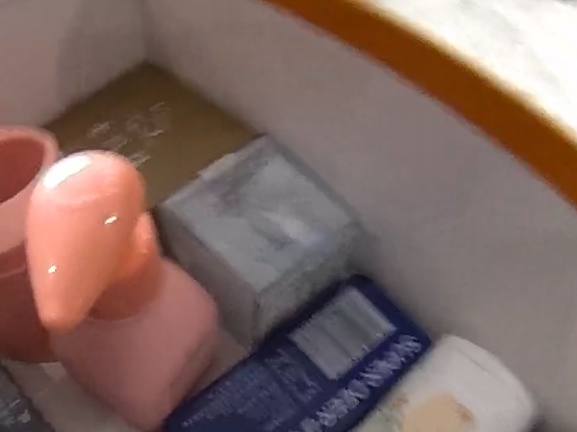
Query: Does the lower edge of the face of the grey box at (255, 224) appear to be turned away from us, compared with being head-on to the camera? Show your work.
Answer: Normal (right, down, forward): x=0.09, y=-0.51, z=-0.86
Result: No
